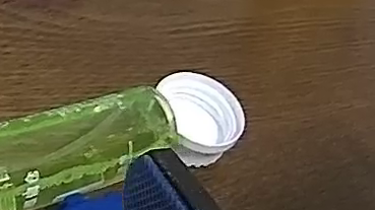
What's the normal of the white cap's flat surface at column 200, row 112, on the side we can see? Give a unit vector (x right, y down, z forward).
x=0.42, y=-0.63, z=-0.65
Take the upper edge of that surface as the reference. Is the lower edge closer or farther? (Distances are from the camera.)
closer
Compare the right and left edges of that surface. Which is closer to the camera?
the left edge
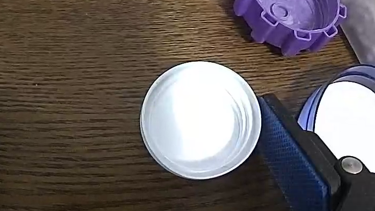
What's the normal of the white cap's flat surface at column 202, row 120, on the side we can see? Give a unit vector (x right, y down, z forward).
x=0.15, y=-0.20, z=-0.97
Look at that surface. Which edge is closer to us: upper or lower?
the lower edge
